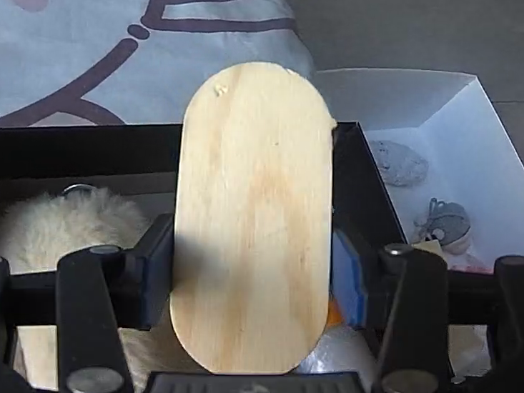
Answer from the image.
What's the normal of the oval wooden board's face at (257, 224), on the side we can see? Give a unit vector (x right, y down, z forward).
(0.00, -0.10, -0.99)
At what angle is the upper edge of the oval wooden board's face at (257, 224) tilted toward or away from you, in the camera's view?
3 degrees away
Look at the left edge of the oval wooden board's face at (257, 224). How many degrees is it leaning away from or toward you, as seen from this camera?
1 degree away
